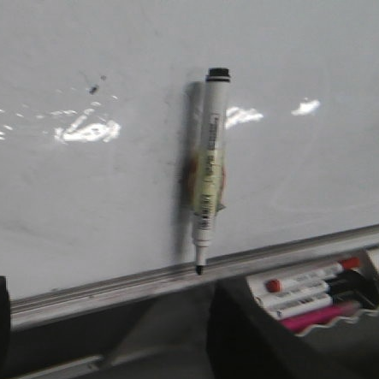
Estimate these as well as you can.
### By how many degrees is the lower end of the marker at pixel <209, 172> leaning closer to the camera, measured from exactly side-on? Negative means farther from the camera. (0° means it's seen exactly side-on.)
-5

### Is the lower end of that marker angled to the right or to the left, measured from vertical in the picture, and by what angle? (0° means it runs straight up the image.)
6° left.

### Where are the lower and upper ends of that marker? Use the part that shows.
<199, 274> and <220, 67>

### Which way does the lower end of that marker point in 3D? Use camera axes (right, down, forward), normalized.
[-0.09, 0.99, 0.13]

